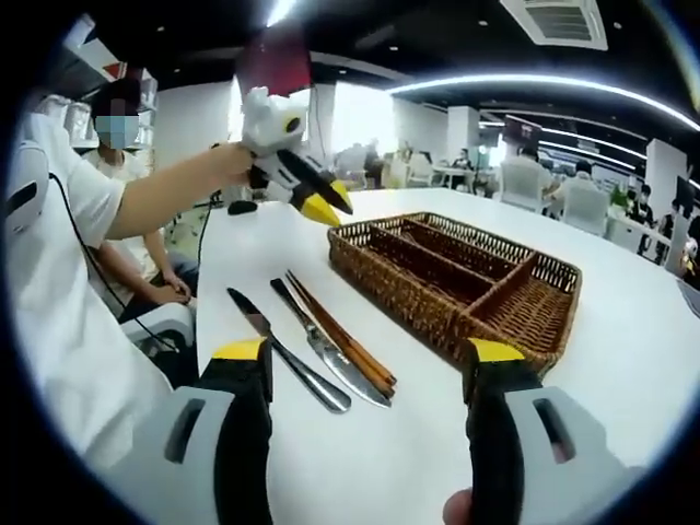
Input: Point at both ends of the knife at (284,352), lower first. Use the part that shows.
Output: (345,410) and (231,285)
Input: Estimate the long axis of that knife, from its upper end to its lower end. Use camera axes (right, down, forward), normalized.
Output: (0.70, 0.34, -0.63)
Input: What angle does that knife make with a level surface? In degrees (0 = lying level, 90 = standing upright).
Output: 0 degrees
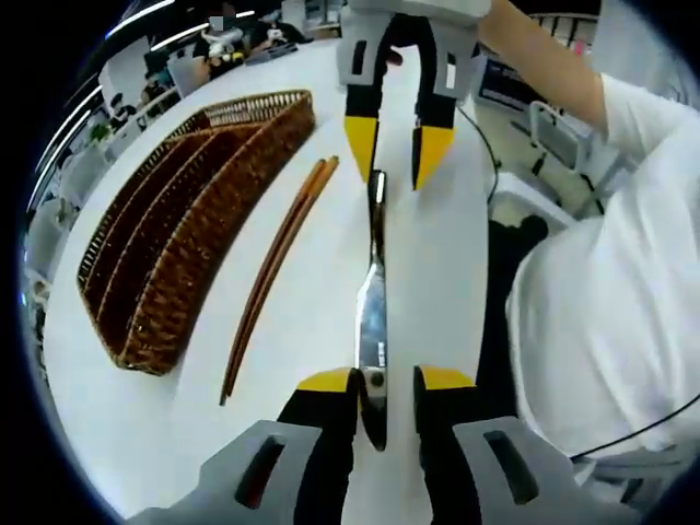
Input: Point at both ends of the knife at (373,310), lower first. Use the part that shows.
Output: (370,450) and (378,170)
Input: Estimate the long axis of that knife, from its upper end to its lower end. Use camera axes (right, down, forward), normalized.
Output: (-0.08, 0.87, -0.48)
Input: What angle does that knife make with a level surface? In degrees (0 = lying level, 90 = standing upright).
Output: 0 degrees
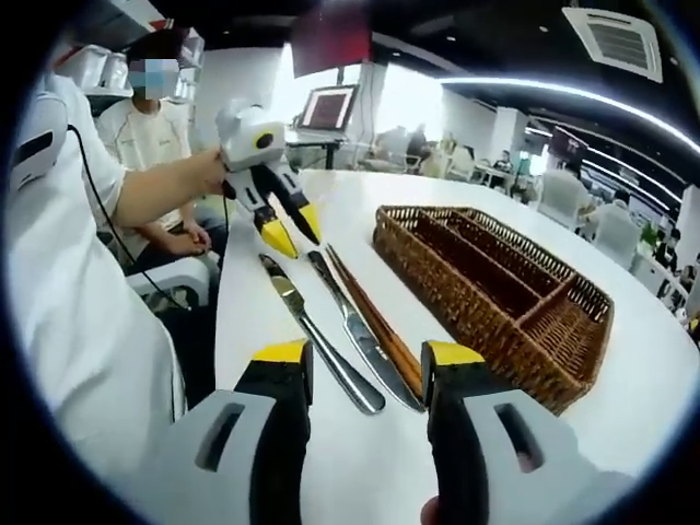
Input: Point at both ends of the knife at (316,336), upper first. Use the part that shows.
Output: (264,252) and (378,413)
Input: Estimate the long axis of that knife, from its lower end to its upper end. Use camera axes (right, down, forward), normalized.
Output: (-0.56, -0.51, 0.65)
